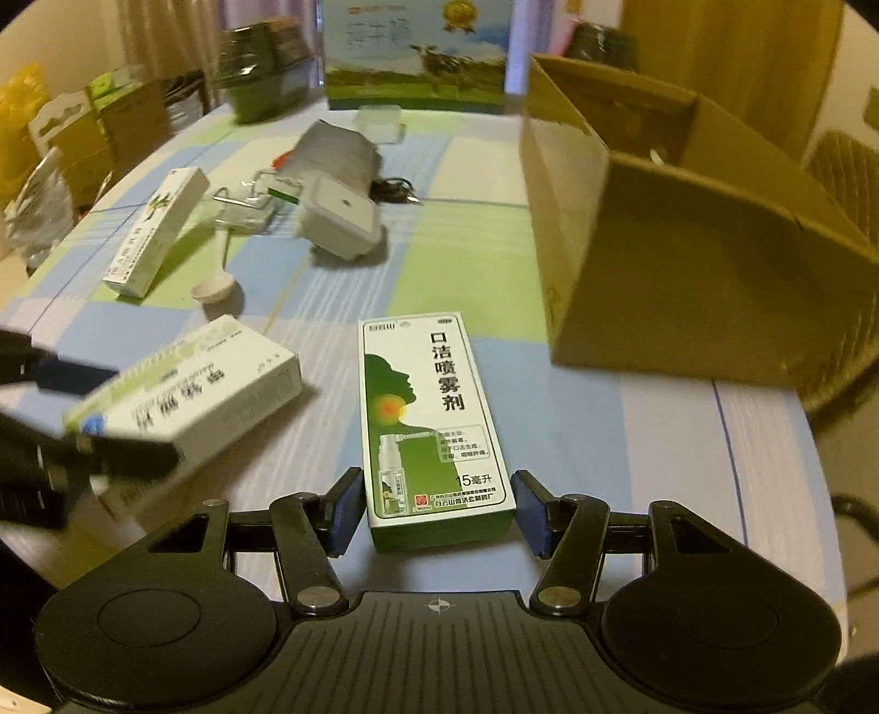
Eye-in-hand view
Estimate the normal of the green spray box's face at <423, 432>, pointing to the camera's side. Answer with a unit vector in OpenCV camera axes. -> x=-0.01, y=-0.68, z=-0.73
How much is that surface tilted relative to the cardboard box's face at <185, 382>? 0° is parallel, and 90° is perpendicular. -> 12°
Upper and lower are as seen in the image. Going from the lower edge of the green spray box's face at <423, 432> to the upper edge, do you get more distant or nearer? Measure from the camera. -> more distant
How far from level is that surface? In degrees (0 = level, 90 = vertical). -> 4°
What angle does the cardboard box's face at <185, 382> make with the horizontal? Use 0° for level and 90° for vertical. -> 14°
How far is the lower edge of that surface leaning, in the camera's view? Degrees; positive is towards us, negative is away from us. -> 51
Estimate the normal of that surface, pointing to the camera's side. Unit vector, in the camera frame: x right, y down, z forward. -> x=0.12, y=-0.78, z=-0.61
